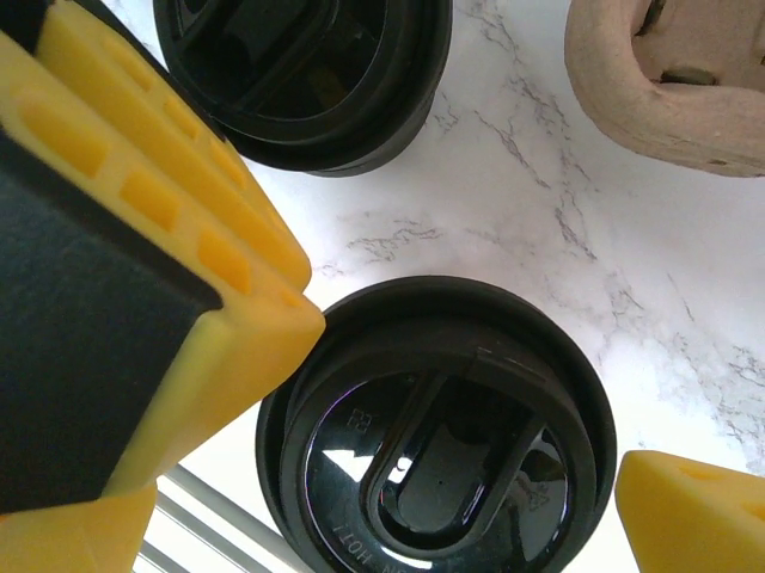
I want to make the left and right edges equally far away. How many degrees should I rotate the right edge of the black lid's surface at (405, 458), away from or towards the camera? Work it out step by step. Normal (right, down, forward): (-0.08, 0.21, -0.97)
Result: turn it away from the camera by 3 deg
